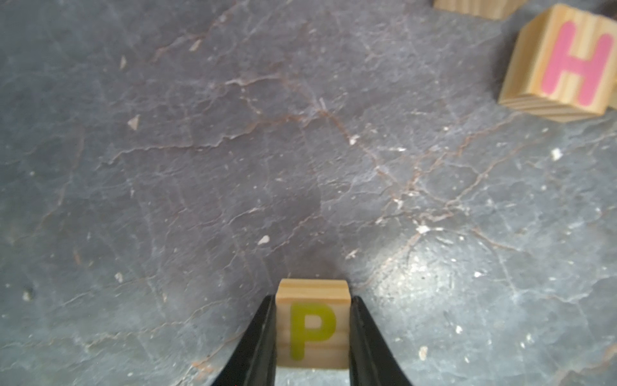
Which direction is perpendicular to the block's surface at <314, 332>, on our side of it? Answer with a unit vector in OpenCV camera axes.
(-0.04, 0.06, -1.00)

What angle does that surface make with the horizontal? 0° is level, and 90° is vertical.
3 degrees.

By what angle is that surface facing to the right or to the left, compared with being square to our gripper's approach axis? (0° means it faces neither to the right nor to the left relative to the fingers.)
Left by 2 degrees.

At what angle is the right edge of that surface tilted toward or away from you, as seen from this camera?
Toward by 1 degree.

